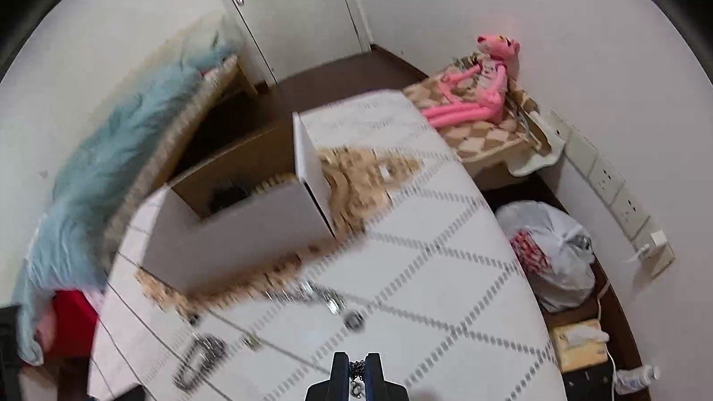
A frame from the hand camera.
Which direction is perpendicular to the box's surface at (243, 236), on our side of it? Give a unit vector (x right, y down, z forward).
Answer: x=0.20, y=0.66, z=-0.72
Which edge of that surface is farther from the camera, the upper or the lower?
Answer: lower
